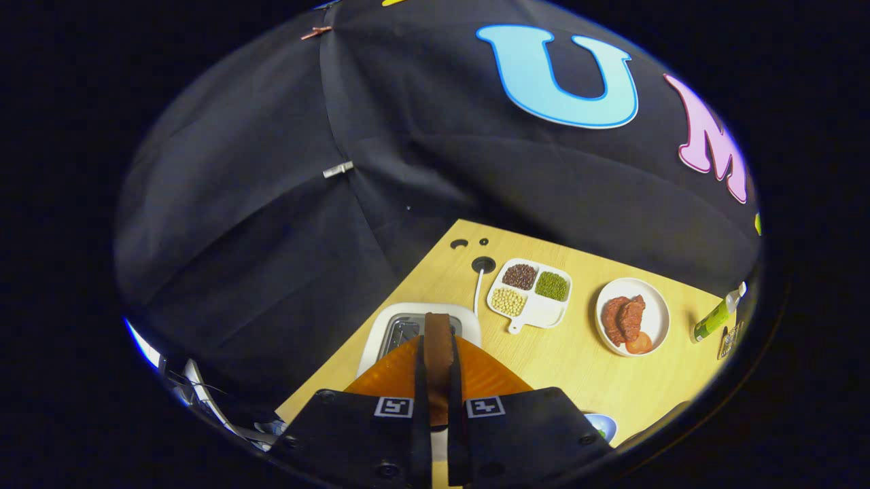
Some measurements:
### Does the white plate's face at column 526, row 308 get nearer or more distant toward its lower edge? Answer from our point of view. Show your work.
Normal (right, down, forward): (-0.17, -0.73, -0.66)
Result: nearer

